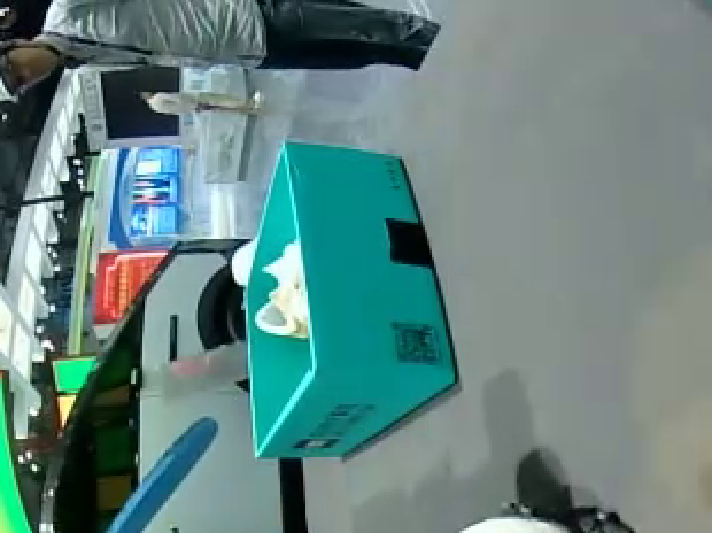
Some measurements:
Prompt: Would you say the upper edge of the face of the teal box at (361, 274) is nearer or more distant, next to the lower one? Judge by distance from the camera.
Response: more distant

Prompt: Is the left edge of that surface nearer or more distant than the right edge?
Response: nearer

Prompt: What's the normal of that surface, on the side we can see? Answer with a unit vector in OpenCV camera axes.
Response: (0.34, -0.55, -0.76)

